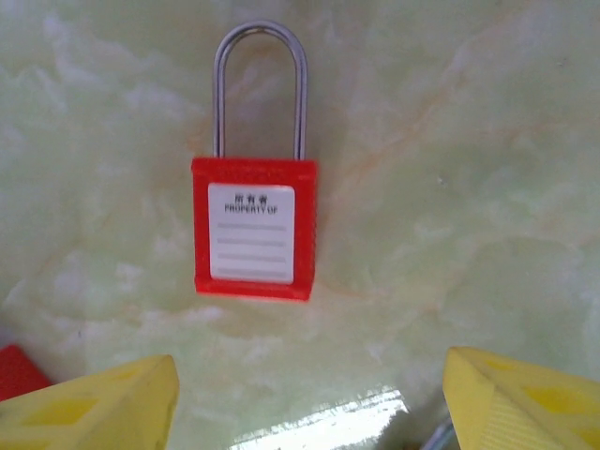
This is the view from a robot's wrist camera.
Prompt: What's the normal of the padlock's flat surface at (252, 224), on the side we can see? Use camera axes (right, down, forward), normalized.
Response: (-0.10, 0.20, -0.97)

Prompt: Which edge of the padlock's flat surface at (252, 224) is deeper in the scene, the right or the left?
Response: The left edge.

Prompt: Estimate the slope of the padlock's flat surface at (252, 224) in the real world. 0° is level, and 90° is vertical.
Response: 1 degree.

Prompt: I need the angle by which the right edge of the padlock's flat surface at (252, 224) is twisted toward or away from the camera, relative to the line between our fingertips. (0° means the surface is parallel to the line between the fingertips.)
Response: Toward the camera by 5 degrees.

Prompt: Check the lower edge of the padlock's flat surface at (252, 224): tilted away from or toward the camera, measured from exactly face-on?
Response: Away from the camera.

